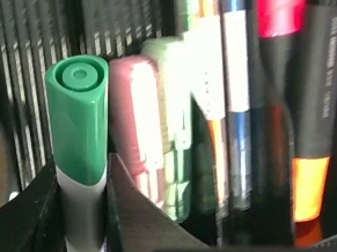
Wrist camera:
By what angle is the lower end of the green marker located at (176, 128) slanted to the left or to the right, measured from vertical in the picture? 2° to the right
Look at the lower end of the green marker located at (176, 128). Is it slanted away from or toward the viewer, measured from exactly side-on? away from the viewer
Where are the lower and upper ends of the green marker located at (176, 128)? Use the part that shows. (179, 221) and (173, 36)
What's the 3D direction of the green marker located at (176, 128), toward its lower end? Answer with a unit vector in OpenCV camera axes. x=0.04, y=0.94, z=0.34
